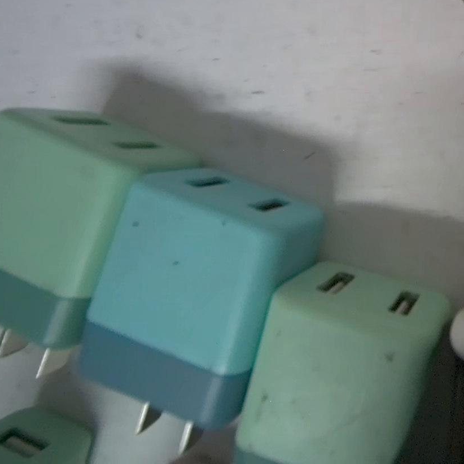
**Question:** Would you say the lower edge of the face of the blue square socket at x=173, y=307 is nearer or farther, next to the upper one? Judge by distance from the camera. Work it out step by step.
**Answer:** Normal (right, down, forward): [-0.64, 0.16, -0.75]
Result: farther

